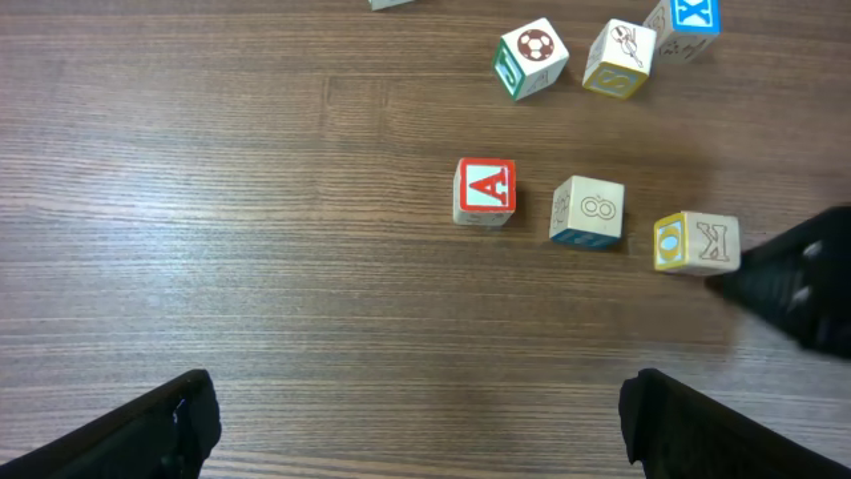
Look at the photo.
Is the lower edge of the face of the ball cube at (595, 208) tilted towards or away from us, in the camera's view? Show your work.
Normal (right, down, forward): (0.05, -0.20, -0.98)
Result: Towards.

